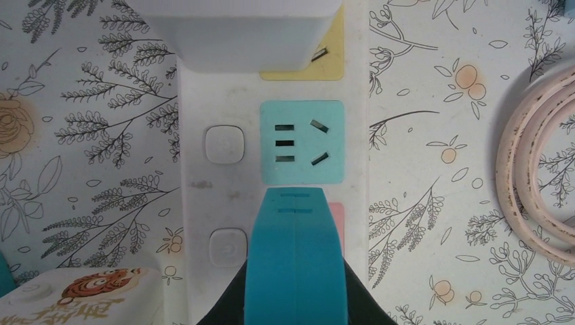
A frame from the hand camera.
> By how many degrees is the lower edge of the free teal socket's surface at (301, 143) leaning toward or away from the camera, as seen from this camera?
1° away from the camera
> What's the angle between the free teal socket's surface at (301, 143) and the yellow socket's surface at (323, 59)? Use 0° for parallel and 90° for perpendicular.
2°
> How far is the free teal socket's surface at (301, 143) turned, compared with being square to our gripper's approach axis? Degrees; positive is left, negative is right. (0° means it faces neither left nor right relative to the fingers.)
-6
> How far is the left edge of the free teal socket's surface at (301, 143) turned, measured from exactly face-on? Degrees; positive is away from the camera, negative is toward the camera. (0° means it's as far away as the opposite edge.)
-7
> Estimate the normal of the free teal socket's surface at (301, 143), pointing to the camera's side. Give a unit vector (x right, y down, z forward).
[0.07, 0.08, -0.99]
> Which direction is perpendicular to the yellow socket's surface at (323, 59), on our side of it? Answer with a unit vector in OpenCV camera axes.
[0.10, 0.09, -0.99]
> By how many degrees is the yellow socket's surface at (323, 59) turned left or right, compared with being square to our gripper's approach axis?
8° right
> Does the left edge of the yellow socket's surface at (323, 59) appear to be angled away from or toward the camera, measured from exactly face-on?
Toward the camera
